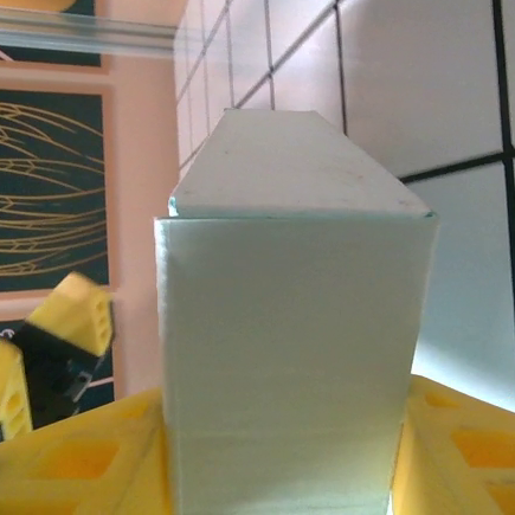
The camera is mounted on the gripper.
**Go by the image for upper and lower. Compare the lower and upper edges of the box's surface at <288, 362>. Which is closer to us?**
the upper edge

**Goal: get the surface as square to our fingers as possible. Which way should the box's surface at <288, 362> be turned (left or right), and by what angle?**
turn it 4° left

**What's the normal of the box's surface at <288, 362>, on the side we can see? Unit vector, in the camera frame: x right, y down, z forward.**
(0.04, 0.41, -0.91)

